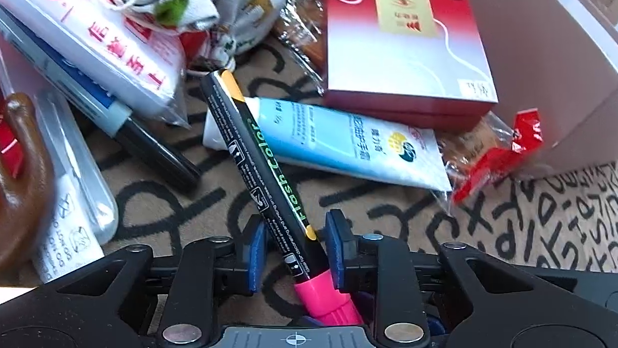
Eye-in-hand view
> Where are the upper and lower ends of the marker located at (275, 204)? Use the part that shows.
(210, 73) and (344, 332)
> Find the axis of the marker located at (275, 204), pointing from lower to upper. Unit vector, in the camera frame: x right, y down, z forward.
x=-0.47, y=-0.88, z=0.08
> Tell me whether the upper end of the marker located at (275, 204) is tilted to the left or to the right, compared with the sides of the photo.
To the left
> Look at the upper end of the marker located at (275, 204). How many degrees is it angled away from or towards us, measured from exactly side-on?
3° away from us
